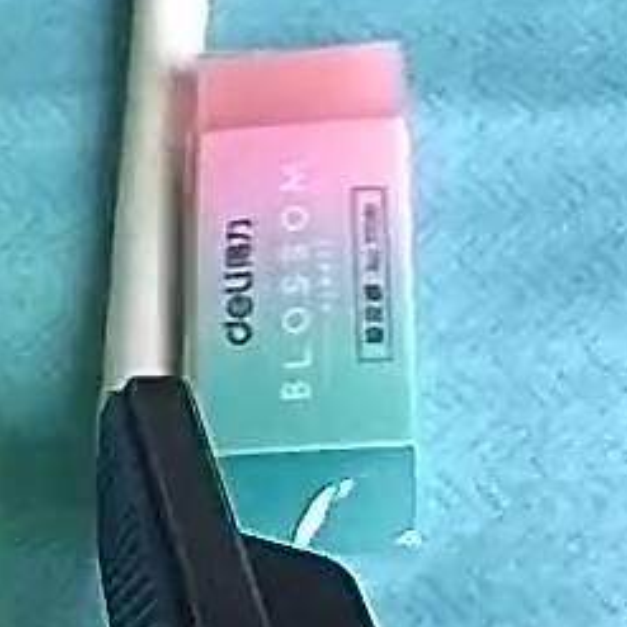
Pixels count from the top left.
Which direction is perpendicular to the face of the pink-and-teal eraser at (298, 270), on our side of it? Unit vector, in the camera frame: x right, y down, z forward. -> (-0.06, -0.43, -0.90)
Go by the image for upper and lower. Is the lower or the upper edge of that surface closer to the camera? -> The lower edge
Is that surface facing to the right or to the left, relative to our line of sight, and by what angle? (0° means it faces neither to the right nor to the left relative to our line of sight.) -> 5 degrees to the left
